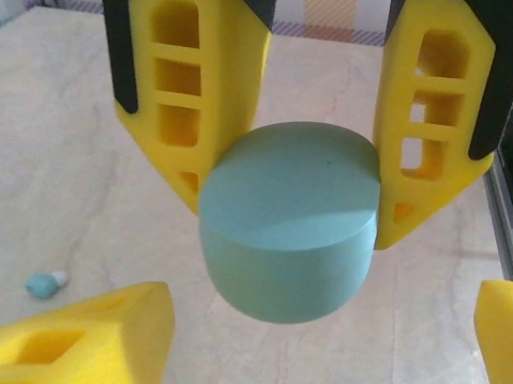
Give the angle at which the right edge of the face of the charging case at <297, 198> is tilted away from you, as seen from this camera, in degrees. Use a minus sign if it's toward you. 0
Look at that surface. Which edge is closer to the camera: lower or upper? Lower.
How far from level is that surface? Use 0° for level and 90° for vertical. 7°.
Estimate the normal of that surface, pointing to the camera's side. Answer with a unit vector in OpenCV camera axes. (-0.06, -0.76, -0.64)
